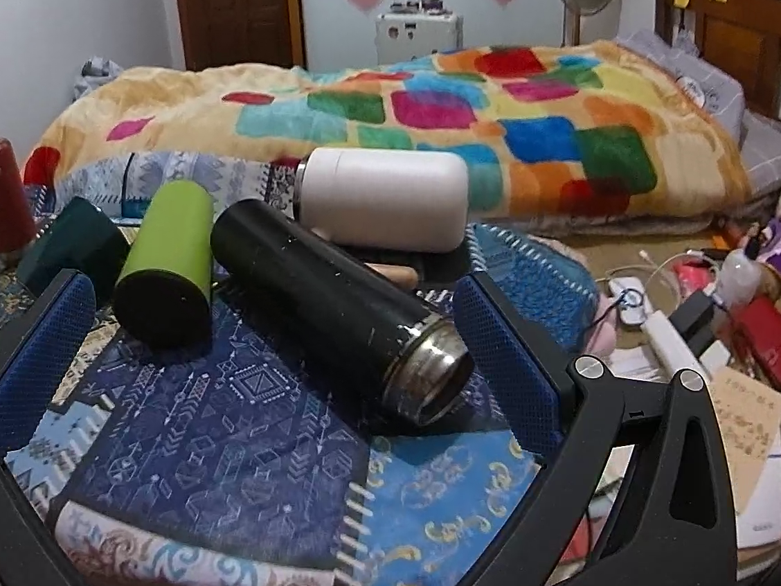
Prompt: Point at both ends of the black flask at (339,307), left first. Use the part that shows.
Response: (220,215) and (461,393)

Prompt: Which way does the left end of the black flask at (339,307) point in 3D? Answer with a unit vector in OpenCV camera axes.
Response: x=-0.73, y=-0.46, z=0.50

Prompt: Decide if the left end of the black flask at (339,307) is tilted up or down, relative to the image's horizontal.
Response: Up.

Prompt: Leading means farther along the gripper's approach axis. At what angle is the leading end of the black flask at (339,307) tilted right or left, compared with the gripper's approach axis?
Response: Left by 33 deg.

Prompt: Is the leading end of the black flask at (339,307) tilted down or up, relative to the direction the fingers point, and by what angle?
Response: Up by 3 deg.

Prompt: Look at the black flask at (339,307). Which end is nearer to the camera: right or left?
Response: Right.

